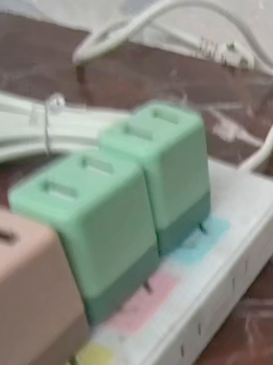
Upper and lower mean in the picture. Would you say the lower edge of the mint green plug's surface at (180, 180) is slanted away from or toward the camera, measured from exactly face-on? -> away from the camera
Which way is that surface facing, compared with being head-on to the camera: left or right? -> right
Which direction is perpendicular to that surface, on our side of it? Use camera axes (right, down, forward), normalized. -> [0.78, 0.21, -0.59]
